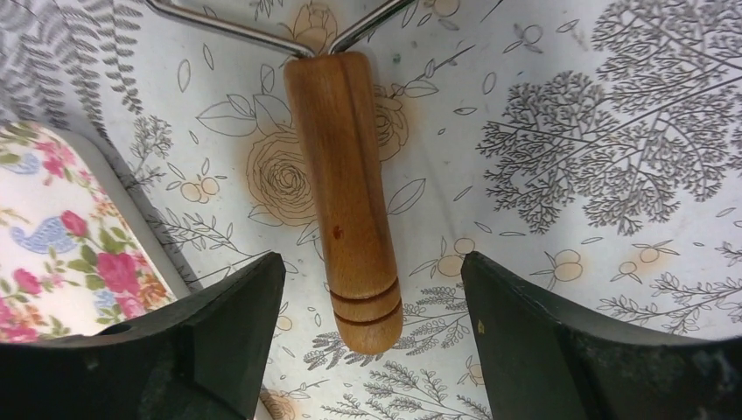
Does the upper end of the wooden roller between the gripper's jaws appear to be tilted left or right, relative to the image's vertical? Left.
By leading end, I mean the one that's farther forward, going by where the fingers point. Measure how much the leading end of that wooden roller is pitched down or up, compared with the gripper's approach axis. Up by 59°.
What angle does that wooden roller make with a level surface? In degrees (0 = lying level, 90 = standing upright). 2°.
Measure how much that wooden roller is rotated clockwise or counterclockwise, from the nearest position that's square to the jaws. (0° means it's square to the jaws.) Counterclockwise by 9°.
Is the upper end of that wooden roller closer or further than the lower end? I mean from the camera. Closer.
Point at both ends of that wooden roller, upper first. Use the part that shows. x=324, y=55 and x=375, y=353
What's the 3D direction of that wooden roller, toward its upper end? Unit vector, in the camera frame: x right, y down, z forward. (-0.14, -0.94, -0.32)
